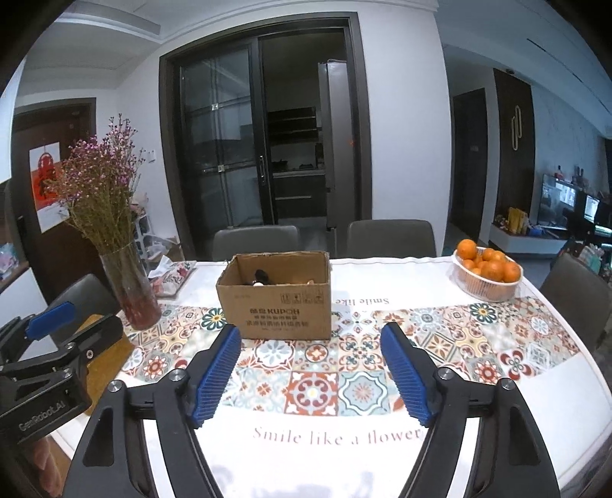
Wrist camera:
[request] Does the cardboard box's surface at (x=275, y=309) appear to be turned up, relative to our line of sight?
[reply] no
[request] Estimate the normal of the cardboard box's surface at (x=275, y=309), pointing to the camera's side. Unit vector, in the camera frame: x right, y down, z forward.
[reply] (-0.07, 0.41, -0.91)
